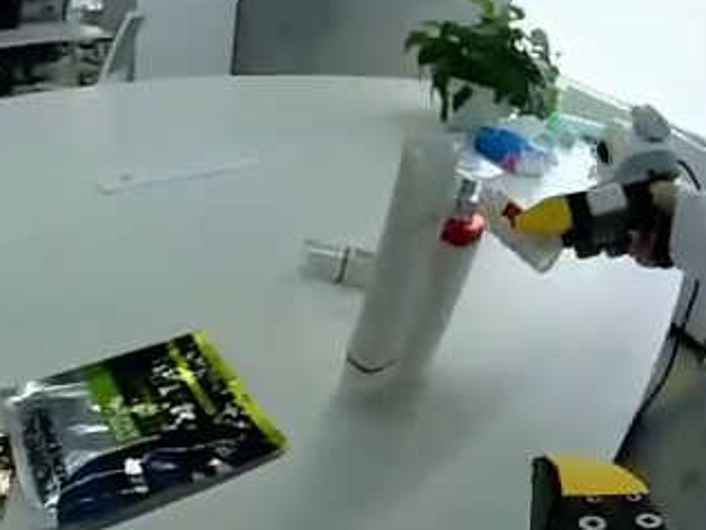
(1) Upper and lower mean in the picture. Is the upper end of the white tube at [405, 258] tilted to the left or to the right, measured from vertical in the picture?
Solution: right
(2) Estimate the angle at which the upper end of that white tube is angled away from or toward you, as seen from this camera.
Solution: toward by 27 deg
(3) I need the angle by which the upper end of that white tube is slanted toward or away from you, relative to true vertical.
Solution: away by 3 deg
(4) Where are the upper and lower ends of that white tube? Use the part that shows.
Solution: [440, 134] and [362, 379]
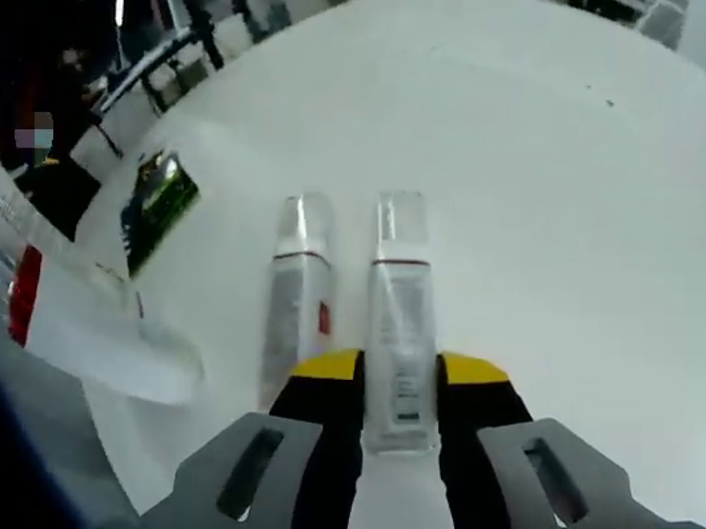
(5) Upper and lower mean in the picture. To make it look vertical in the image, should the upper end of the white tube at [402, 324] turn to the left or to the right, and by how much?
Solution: 0 deg
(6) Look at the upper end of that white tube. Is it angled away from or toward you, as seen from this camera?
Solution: away
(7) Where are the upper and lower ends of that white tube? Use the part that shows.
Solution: [402, 192] and [401, 453]
